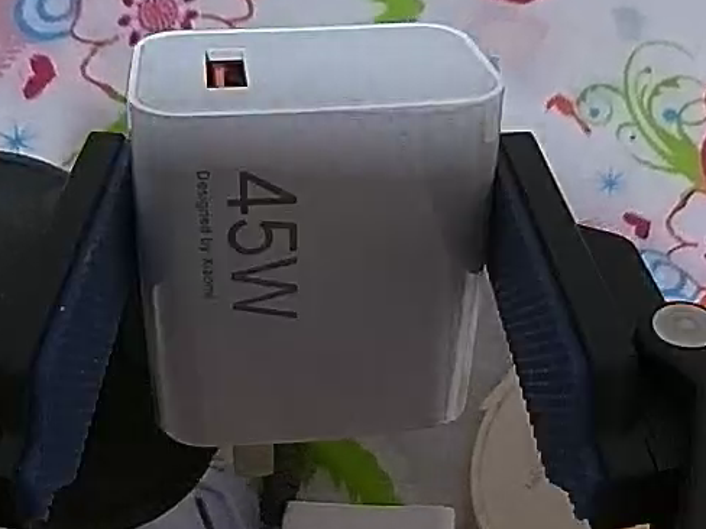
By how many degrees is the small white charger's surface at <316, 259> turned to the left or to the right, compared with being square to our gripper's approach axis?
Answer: Right by 5°
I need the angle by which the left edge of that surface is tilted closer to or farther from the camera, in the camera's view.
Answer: Closer by 7°
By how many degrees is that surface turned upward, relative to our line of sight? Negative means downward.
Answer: -33
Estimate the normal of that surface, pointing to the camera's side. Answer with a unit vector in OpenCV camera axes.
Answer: x=0.14, y=0.54, z=-0.83
